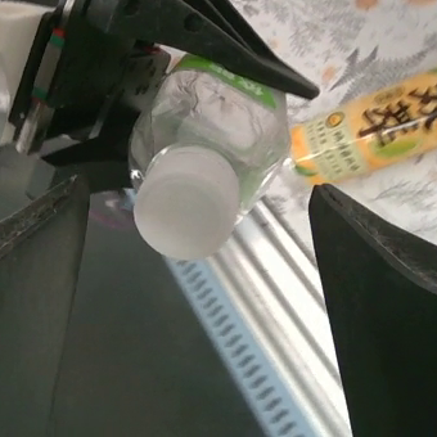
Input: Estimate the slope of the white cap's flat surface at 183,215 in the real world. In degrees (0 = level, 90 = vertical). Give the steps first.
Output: Normal (right, down, forward): [-0.06, 0.41, -0.91]
Up: [-0.56, -0.10, -0.82]
Result: 42°
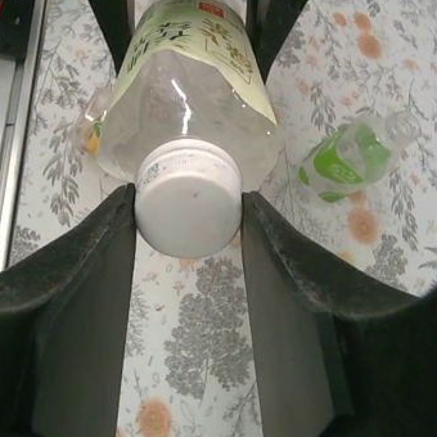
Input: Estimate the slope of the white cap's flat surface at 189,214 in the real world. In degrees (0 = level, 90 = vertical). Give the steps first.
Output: Normal (right, down, forward): [0.06, 0.55, -0.84]
Up: [0.38, -0.23, -0.90]
Result: 50°
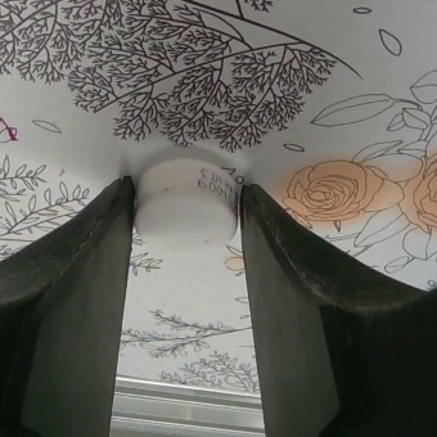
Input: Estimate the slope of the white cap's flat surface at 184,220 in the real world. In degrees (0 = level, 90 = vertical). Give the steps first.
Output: Normal (right, down, forward): [0.01, 0.75, -0.67]
Up: [0.01, 0.77, -0.64]
Result: 2°
